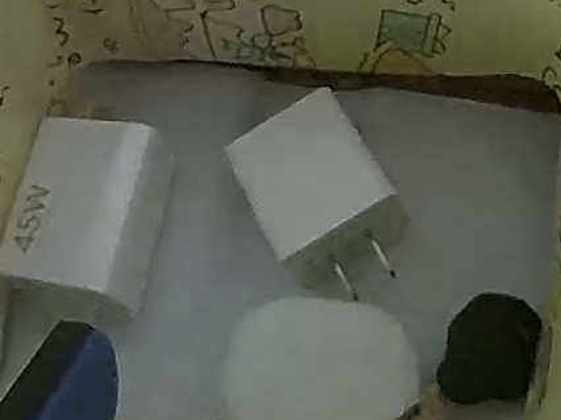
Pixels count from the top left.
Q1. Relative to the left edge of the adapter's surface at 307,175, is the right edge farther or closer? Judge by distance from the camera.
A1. Closer

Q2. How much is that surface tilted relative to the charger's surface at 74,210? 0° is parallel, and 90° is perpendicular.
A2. 8 degrees

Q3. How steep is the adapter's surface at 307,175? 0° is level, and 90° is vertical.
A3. 10 degrees

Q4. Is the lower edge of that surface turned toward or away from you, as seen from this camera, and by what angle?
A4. Toward me by 27 degrees

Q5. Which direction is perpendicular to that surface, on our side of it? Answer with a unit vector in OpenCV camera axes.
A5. x=-0.37, y=-0.39, z=-0.84

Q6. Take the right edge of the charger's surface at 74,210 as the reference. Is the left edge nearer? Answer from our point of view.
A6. No

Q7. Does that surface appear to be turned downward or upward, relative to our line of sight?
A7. Upward

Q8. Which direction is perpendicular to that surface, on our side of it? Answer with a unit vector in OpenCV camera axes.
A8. x=-0.24, y=-0.38, z=-0.89

